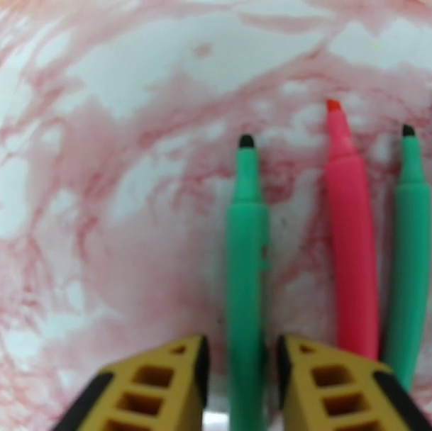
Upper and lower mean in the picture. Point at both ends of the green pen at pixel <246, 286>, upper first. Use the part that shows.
<247, 135> and <245, 430>

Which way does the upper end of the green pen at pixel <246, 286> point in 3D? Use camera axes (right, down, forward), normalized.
(0.02, -0.99, 0.16)

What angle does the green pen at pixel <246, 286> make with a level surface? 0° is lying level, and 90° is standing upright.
2°.

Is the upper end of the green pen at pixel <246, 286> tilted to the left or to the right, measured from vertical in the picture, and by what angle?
0°.

